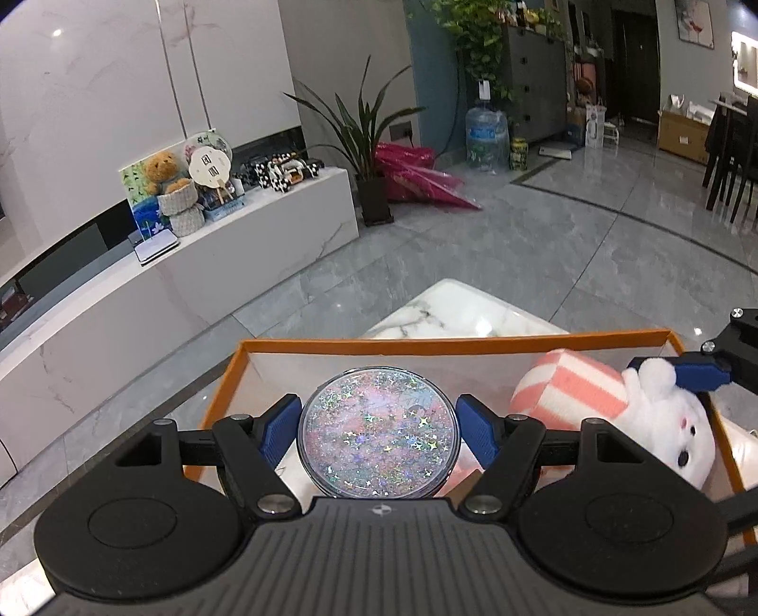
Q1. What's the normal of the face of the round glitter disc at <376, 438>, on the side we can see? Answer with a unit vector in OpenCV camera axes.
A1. x=-0.04, y=-0.66, z=-0.75

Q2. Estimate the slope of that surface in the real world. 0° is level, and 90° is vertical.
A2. 11°

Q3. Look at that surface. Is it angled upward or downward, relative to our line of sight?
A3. upward

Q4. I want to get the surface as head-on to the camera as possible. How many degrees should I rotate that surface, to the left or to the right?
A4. turn it 3° to the right

